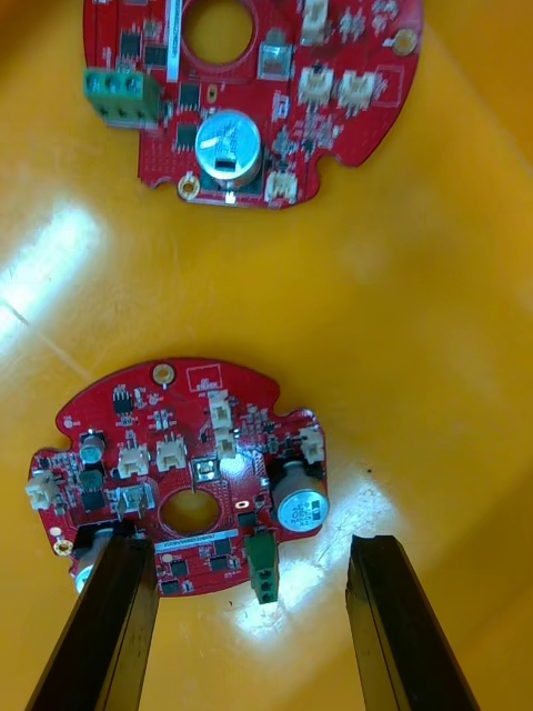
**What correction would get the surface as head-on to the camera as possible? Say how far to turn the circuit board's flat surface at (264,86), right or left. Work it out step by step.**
Normal (right, down, forward): (-0.03, 0.18, -0.98)
Result: turn it right by 2 degrees

